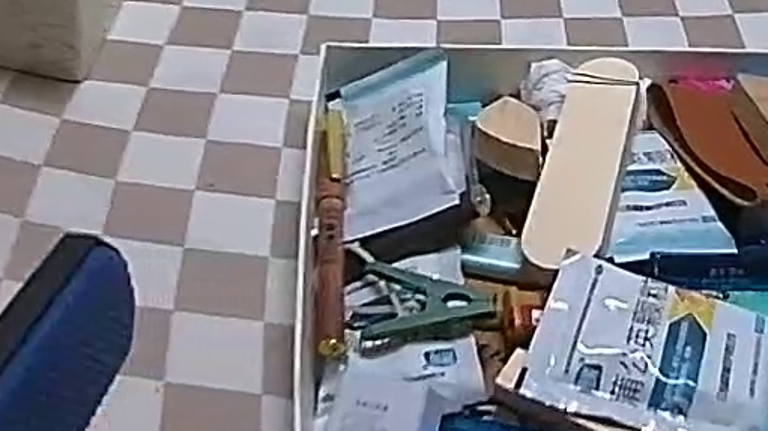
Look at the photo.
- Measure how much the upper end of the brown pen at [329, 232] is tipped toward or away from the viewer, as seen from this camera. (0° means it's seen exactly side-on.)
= Away from the viewer by 43 deg
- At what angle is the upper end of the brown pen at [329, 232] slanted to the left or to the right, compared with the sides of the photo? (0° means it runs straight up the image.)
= To the right by 1 deg
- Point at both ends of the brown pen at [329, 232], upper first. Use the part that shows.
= [332, 107] and [329, 358]
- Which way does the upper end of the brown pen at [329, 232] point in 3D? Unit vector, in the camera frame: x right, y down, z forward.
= [-0.03, -0.72, 0.69]
